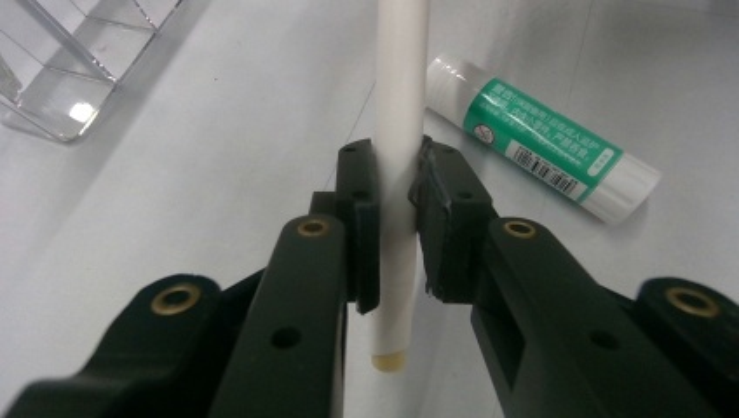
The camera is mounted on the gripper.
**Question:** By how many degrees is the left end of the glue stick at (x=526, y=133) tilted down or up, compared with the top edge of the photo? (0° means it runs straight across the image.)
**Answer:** 32 deg up.

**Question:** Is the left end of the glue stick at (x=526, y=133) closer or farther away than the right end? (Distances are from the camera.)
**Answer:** Farther away.

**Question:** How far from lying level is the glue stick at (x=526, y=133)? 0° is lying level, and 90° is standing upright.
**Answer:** 0 deg.

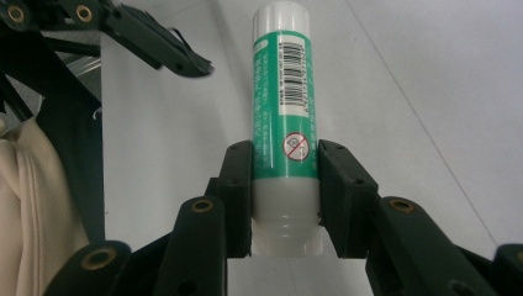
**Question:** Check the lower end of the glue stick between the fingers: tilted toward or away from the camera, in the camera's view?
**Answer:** Toward.

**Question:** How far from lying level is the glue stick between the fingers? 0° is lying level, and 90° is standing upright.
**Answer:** 9 deg.

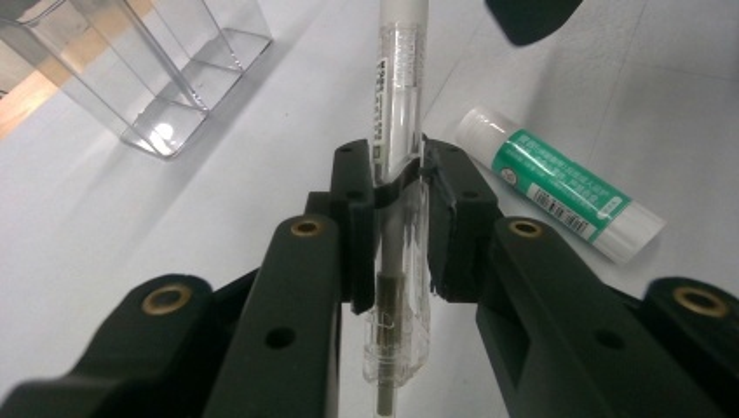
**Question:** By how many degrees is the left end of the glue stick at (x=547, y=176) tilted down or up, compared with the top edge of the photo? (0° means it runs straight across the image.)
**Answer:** 34 deg up.

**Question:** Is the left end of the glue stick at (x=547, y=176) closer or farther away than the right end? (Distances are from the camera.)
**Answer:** Farther away.

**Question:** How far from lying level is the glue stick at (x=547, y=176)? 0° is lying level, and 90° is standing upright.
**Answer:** 0 deg.

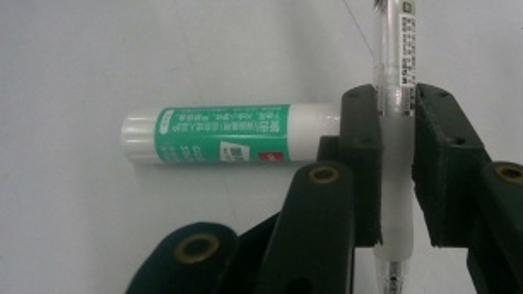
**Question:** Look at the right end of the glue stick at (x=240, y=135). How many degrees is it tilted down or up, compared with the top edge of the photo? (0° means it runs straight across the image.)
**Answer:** 2 deg up.

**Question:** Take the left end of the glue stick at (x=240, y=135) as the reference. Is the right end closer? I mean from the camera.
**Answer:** Yes.

